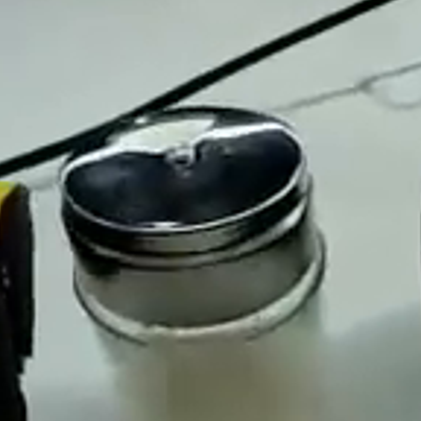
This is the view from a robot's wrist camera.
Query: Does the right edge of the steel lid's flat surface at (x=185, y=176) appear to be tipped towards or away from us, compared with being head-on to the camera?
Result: towards
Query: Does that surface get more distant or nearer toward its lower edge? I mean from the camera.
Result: nearer
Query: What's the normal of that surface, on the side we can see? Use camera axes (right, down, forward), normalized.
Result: (-0.12, -0.77, -0.62)
